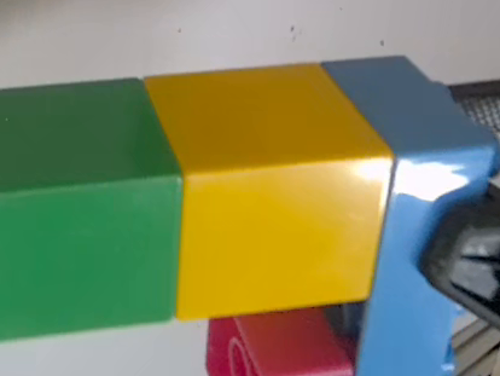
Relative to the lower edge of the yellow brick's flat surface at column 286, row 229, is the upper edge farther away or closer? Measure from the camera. Closer.
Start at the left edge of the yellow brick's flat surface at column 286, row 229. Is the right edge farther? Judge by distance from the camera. Yes.
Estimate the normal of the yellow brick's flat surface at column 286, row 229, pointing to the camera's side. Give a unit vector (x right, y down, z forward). x=0.40, y=0.55, z=-0.73
